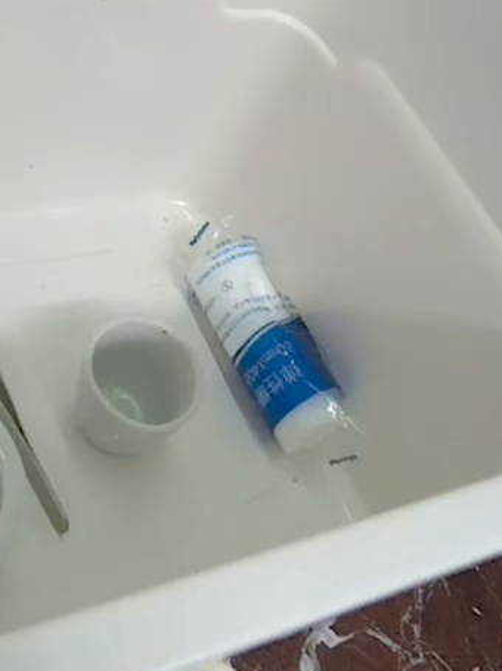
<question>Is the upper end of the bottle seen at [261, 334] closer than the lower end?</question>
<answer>no</answer>
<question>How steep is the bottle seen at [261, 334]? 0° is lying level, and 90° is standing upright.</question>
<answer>2 degrees</answer>
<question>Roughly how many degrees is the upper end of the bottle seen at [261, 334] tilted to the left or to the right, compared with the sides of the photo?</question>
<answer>left by 30 degrees</answer>
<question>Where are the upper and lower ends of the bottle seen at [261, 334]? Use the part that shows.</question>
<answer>[200, 226] and [324, 446]</answer>
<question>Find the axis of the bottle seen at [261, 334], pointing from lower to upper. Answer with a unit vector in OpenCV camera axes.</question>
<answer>(-0.47, -0.80, 0.37)</answer>
